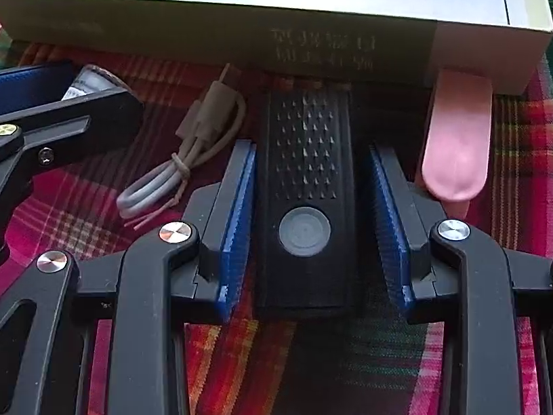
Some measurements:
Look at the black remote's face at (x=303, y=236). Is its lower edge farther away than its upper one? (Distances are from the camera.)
nope
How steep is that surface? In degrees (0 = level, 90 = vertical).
6°
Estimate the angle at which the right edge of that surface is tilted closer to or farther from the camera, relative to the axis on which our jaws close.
2° closer to the camera
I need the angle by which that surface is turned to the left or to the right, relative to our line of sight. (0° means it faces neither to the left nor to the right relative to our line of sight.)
3° to the left
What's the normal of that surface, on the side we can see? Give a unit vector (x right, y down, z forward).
x=-0.11, y=-0.21, z=-0.97
